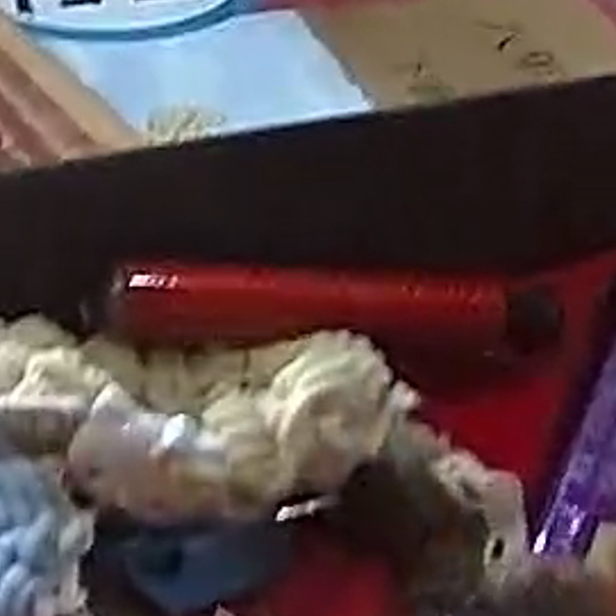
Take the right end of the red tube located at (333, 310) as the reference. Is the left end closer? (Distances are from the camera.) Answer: Yes
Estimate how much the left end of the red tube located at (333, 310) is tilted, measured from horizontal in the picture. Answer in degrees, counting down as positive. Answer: -4
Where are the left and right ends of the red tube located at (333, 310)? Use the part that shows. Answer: (104, 295) and (562, 324)
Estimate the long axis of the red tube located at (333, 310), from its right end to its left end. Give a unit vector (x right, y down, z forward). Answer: (-0.92, -0.06, -0.39)
